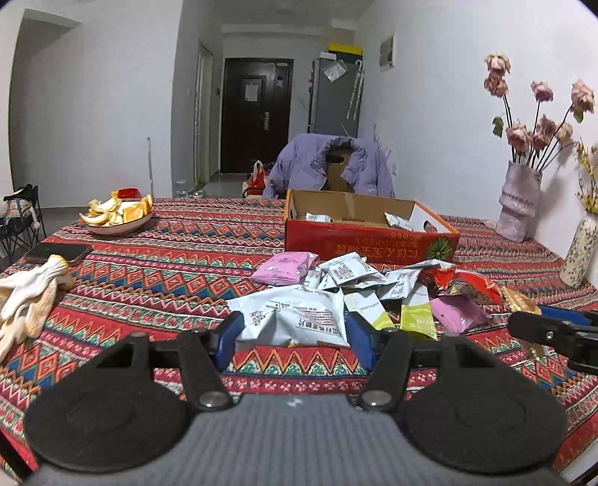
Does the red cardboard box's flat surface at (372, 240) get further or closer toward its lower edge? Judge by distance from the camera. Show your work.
Normal (right, down, forward): (0.00, 0.44, -0.90)
Result: further
